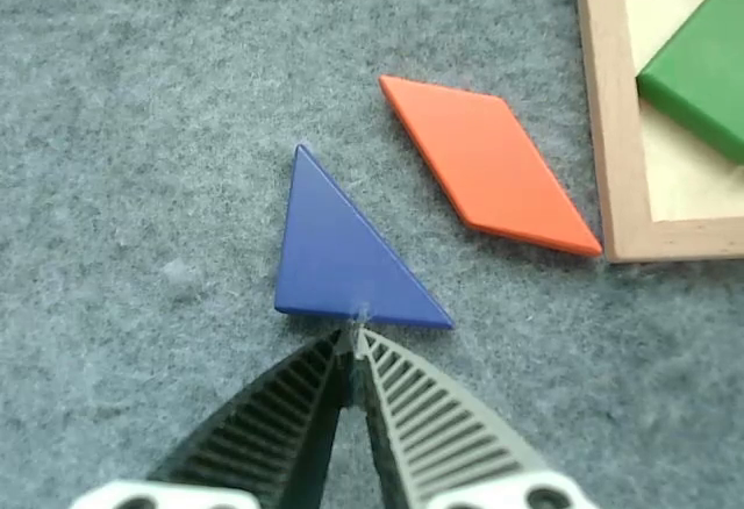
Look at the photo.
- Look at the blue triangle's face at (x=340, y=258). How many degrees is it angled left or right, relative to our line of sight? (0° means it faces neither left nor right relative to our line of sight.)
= 9° left
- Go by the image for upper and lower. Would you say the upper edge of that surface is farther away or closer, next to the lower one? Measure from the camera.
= Farther away
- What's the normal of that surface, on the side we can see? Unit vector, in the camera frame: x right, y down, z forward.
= (-0.10, -0.18, -0.98)
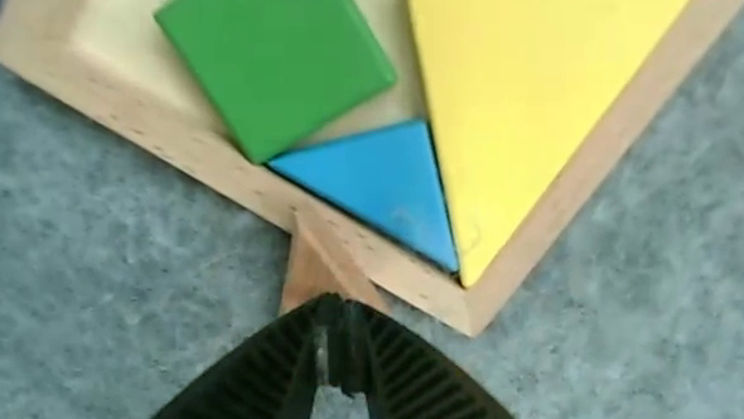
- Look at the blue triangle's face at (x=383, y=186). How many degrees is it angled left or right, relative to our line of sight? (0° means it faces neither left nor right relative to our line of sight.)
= 1° right
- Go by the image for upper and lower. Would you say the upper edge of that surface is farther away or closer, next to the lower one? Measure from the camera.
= Closer
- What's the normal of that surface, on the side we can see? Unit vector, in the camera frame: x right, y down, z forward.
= (0.00, 0.34, -0.94)
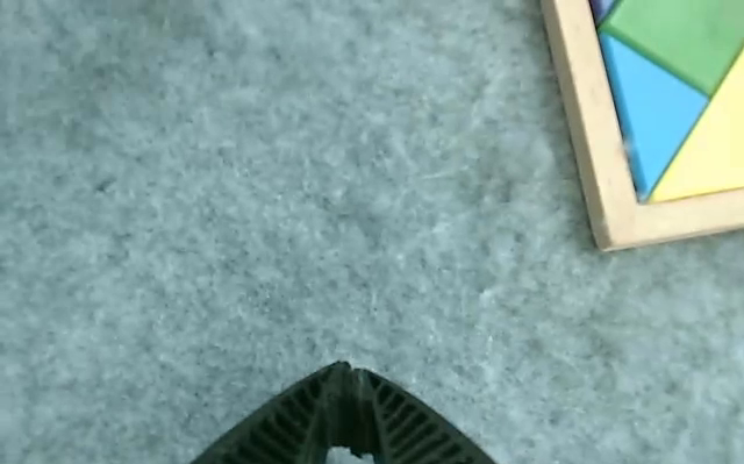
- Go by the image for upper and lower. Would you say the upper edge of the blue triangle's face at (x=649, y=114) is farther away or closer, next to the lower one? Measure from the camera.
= Farther away
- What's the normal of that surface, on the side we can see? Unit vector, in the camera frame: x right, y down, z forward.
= (0.03, -0.21, -0.98)
